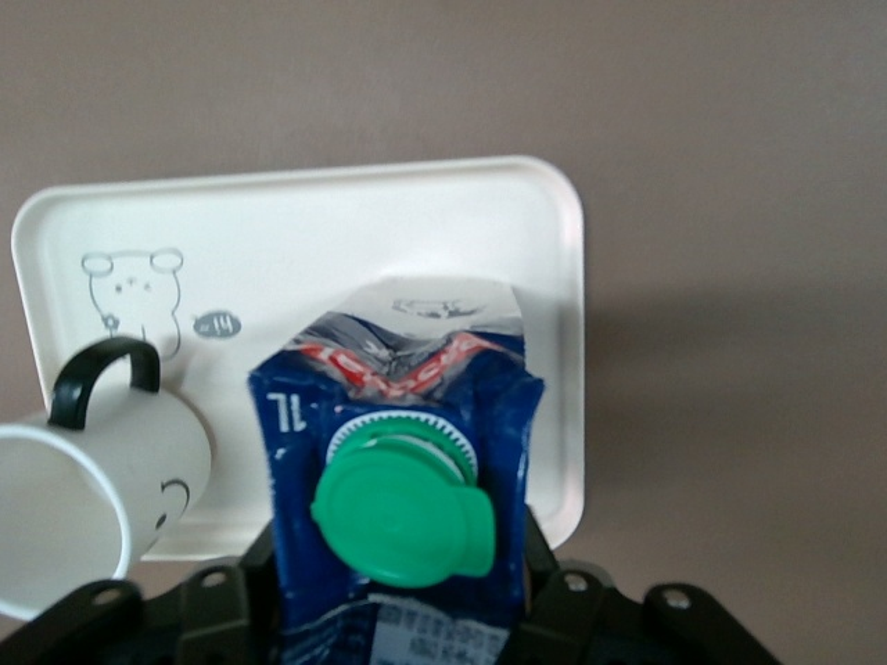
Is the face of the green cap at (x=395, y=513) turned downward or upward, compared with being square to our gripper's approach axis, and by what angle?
4° down

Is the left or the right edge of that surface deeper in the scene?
Left

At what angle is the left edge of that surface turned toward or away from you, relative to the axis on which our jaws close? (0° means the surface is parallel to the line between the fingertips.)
9° away

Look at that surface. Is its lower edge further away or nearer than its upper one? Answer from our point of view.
Further away

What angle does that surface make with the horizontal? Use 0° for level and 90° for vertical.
5°

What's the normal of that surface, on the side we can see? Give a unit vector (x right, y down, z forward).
[-0.15, 0.19, -0.97]

